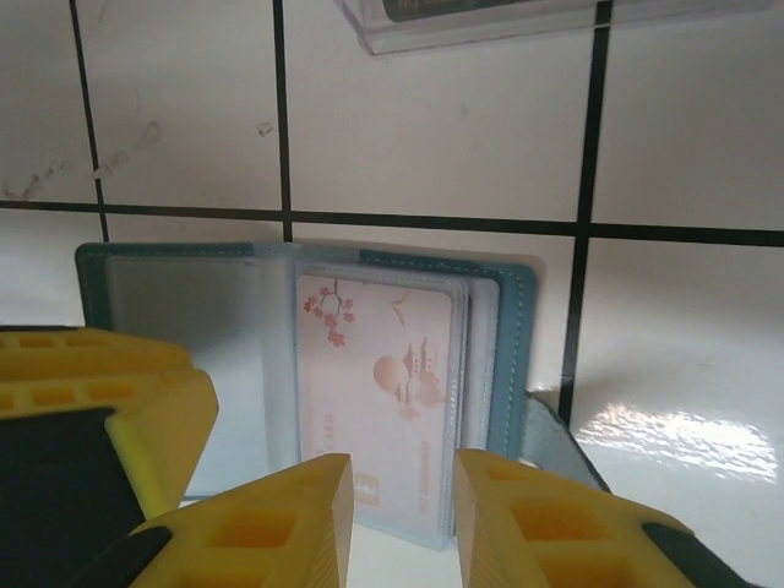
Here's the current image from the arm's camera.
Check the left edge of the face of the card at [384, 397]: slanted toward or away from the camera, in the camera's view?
away
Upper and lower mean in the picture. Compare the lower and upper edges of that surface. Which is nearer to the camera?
upper
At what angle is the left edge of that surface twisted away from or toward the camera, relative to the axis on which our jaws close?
21 degrees away
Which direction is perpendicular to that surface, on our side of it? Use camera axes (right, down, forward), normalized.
[-0.37, 0.21, -0.90]
